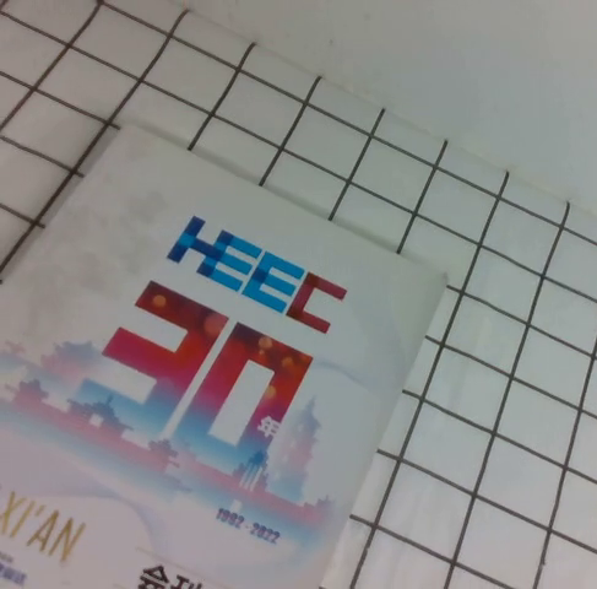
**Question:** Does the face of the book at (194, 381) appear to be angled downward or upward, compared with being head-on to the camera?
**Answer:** up

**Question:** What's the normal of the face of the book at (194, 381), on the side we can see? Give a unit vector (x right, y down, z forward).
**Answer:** [0.17, -0.41, -0.89]

